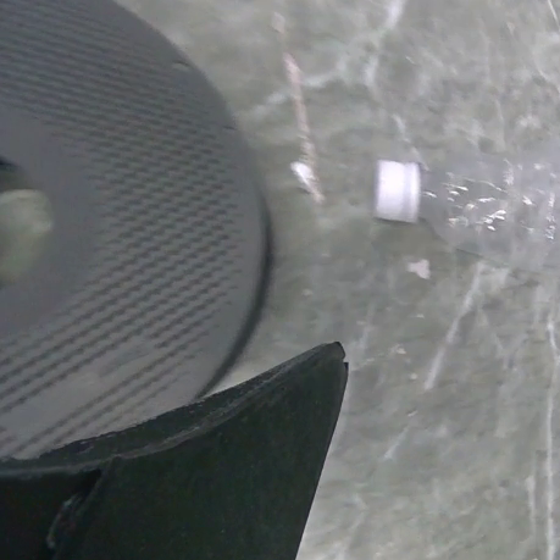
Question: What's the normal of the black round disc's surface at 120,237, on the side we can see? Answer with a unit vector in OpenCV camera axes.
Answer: (-0.04, -0.08, -1.00)

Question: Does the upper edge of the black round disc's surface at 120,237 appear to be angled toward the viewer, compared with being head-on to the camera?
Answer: No

